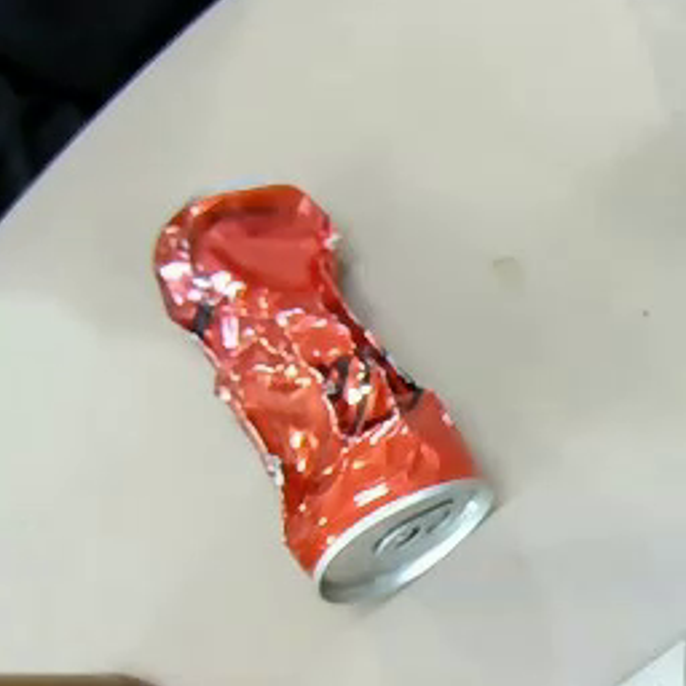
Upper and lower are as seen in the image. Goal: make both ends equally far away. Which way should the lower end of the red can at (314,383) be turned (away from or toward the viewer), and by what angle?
turn it 38 degrees away from the viewer
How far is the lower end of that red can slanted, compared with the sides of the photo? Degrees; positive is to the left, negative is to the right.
-29
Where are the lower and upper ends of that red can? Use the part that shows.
(425,572) and (210,191)
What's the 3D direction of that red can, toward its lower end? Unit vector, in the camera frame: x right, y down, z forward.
x=0.42, y=0.68, z=-0.60
